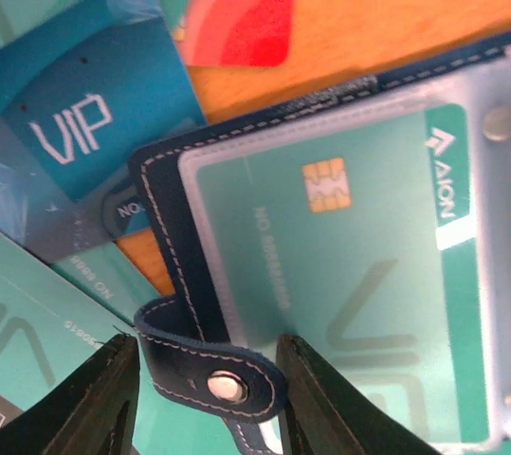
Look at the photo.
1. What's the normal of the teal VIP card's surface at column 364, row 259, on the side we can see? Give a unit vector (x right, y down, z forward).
(-0.09, 0.34, -0.94)
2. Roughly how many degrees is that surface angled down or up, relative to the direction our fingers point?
6 deg up
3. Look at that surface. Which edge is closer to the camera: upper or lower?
upper
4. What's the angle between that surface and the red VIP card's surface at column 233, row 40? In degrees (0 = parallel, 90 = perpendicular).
4 deg
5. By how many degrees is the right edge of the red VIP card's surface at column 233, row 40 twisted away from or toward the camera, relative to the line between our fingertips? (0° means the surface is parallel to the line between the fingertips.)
8 deg toward
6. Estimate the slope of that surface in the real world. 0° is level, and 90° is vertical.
1 deg
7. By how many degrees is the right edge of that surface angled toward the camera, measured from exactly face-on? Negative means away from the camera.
5
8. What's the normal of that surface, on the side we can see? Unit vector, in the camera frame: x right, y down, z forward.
(-0.03, 0.36, -0.93)
